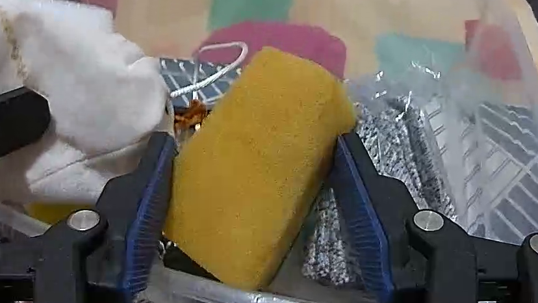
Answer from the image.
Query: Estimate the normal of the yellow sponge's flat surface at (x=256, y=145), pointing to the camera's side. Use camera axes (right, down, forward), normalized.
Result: (-0.23, -0.40, -0.89)
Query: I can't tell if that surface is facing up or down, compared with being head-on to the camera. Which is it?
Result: up
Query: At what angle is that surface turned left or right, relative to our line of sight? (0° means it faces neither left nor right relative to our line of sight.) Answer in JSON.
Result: {"direction": "left", "degrees": 16}
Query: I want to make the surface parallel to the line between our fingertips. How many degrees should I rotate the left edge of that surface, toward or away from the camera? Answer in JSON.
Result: {"turn": "toward", "degrees": 16}
